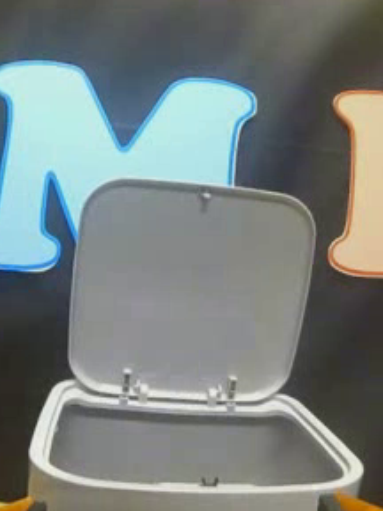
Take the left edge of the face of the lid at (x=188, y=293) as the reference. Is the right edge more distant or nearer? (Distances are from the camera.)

More distant

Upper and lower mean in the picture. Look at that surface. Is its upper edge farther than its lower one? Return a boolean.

False

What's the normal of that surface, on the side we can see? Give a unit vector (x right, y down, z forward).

x=0.19, y=0.16, z=-0.97

